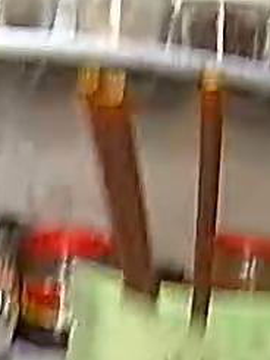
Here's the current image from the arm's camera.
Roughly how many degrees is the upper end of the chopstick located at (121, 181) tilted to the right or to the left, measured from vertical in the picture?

11 degrees left

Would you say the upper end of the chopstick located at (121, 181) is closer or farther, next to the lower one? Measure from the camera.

closer

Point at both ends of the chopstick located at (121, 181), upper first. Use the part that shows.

(97, 68) and (143, 296)

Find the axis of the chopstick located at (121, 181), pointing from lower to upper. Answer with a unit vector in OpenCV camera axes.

x=-0.11, y=-0.79, z=-0.60

